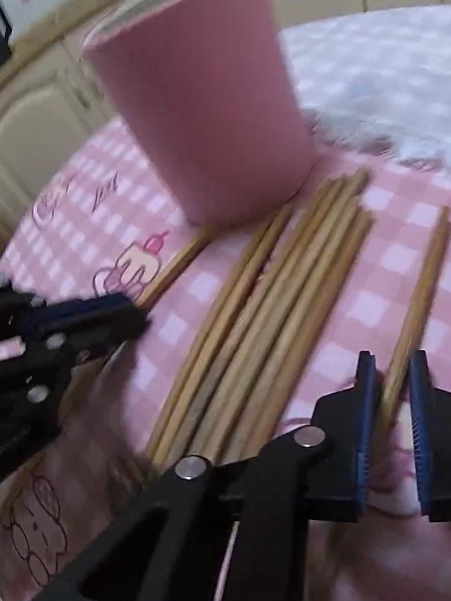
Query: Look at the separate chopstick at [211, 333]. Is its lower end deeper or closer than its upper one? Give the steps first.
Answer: Ends: lower [149, 465]; upper [287, 204]
Axis, upper to lower (right, down, forward): [-0.50, 0.84, -0.22]
Result: Closer
